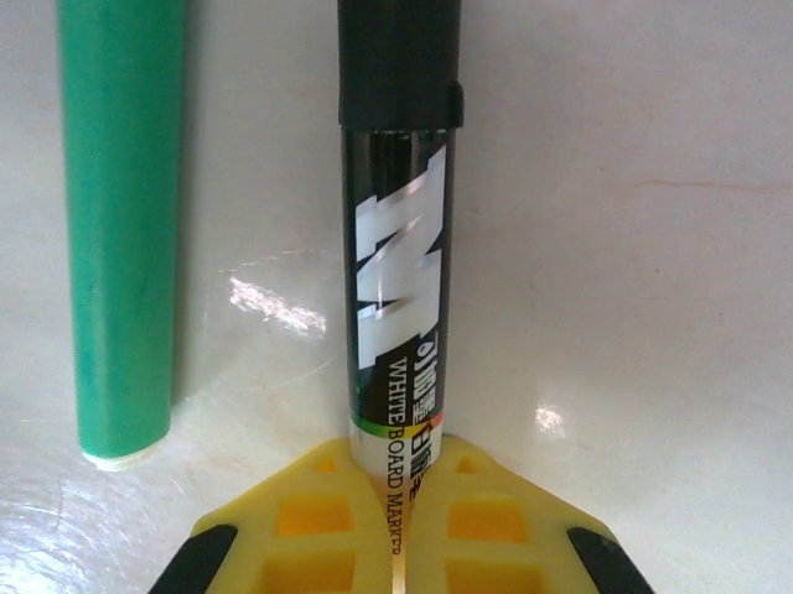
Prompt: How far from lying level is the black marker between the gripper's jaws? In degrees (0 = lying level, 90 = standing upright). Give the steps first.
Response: Ends: upper (398, 0); lower (397, 553)
Axis, lower to upper (right, down, forward): x=0.00, y=-0.94, z=-0.33
Up: x=-0.13, y=0.37, z=-0.92
Result: 2°

